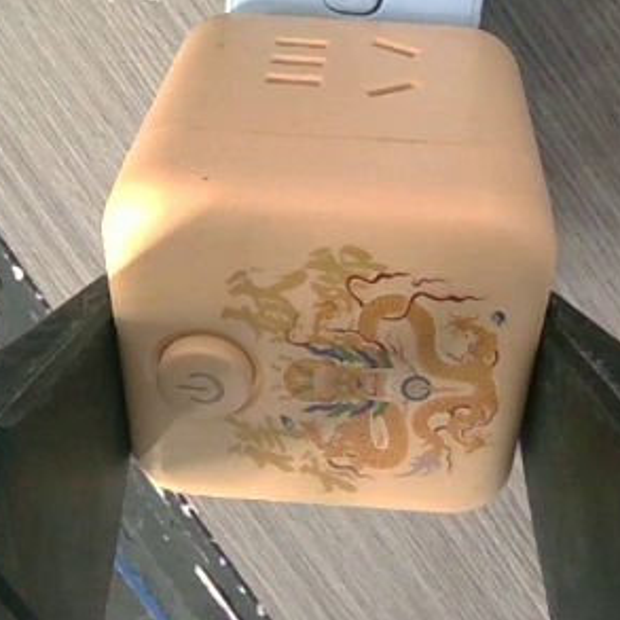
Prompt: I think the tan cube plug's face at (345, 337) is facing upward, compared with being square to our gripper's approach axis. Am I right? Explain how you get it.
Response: Normal (right, down, forward): (-0.10, 0.60, -0.79)
Fingers: (0.02, -0.84, 0.54)
Result: Yes.

